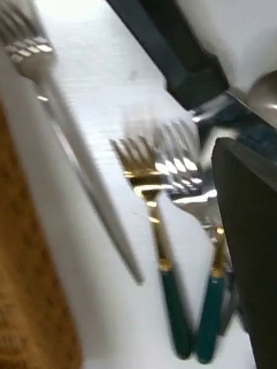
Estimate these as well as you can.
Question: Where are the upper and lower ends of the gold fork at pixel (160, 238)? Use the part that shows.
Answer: (136, 134) and (187, 357)

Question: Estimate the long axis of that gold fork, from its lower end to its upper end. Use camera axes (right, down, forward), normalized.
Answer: (-0.20, -0.86, -0.48)

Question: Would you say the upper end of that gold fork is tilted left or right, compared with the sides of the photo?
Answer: left

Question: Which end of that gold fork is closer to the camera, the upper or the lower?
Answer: upper

